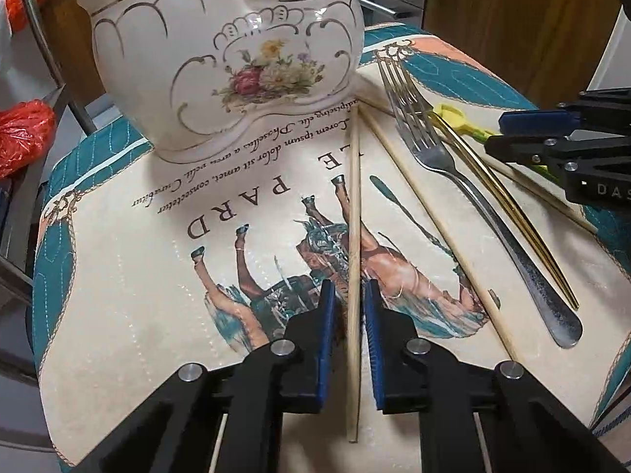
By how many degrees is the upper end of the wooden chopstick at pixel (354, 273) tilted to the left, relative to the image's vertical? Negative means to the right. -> 0
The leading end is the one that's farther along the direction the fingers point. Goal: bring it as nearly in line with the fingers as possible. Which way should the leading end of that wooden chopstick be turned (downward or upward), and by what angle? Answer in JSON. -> {"turn": "down", "degrees": 41}
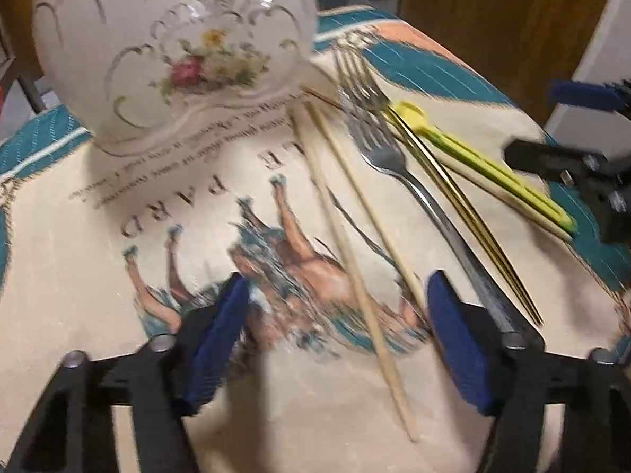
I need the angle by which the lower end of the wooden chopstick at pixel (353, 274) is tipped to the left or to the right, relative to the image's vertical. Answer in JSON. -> {"direction": "right", "degrees": 20}
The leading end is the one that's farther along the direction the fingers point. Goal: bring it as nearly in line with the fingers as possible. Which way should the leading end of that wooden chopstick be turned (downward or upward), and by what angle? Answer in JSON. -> {"turn": "down", "degrees": 38}
